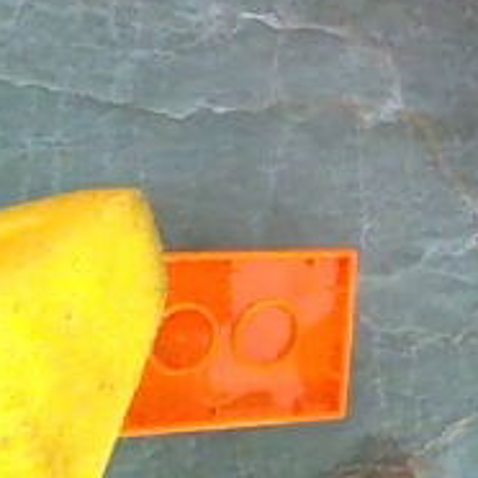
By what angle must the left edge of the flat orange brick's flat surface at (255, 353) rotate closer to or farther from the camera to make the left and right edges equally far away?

turn it 7° farther from the camera

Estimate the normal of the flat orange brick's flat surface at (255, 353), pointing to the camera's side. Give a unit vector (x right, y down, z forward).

(0.10, -0.04, -0.99)

